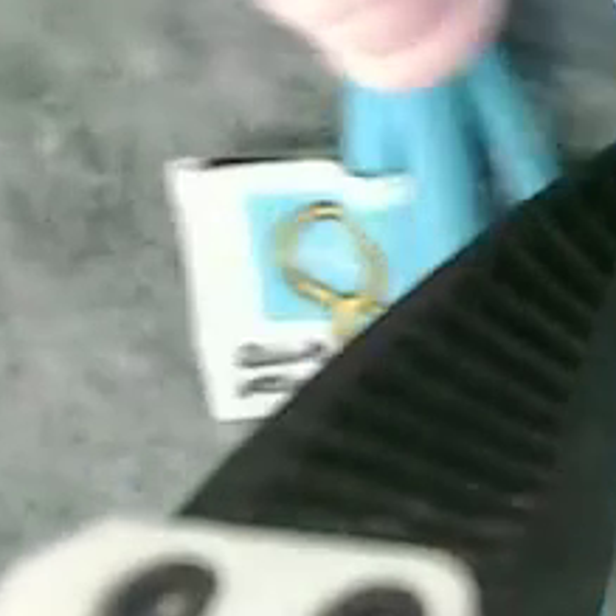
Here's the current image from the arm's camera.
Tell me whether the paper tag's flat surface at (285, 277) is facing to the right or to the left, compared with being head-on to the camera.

to the left

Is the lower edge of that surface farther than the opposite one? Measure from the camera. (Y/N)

Y

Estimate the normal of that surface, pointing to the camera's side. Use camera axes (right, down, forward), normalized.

x=-0.32, y=0.59, z=-0.75

